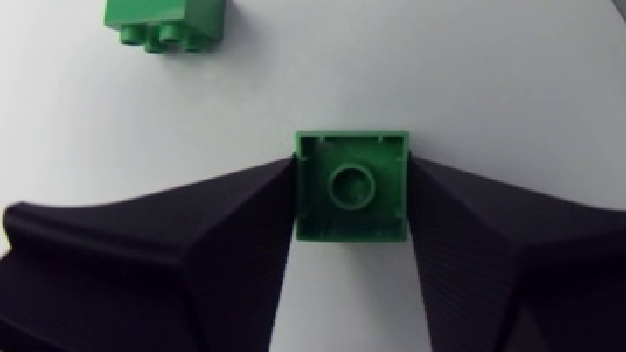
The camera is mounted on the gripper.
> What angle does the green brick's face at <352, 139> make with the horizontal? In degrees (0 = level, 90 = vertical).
3°.
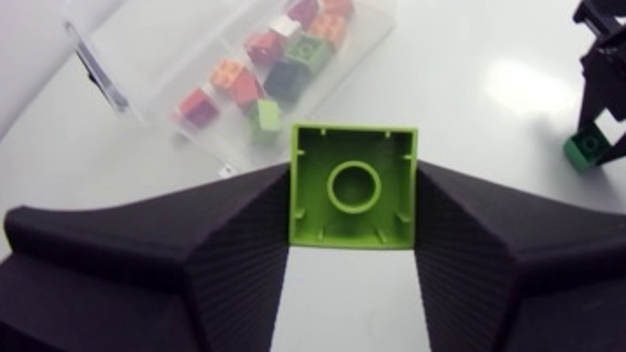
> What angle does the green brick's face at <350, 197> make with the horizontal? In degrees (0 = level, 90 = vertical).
22°.
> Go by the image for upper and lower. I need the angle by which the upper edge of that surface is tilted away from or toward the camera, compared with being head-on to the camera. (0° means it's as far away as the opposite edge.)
1° away from the camera.
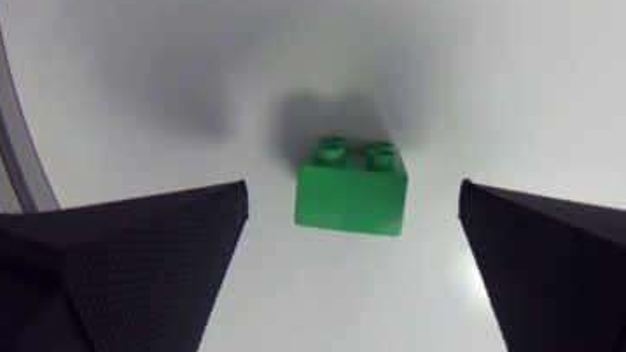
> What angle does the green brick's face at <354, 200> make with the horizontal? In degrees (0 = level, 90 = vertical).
0°.
